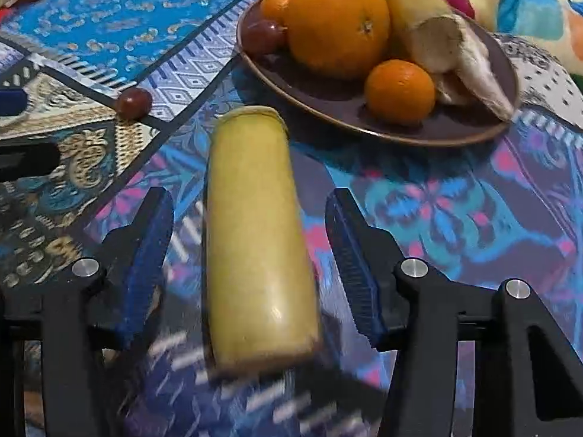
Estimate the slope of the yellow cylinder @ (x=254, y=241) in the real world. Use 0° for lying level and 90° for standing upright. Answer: 2°
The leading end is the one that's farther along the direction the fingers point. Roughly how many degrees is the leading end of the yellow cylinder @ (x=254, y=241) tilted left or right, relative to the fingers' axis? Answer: Left by 3°
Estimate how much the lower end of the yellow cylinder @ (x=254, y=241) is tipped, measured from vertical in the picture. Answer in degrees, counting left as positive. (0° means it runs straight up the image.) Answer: -4
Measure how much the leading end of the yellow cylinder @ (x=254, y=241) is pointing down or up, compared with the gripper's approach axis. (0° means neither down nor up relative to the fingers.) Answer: Up by 26°
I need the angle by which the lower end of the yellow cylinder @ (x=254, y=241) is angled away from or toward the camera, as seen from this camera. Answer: Toward the camera by 33°
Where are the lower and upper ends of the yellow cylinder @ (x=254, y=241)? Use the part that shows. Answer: (x=264, y=373) and (x=244, y=107)
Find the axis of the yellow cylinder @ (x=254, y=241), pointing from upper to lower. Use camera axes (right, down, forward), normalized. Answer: (0.13, 0.85, -0.52)
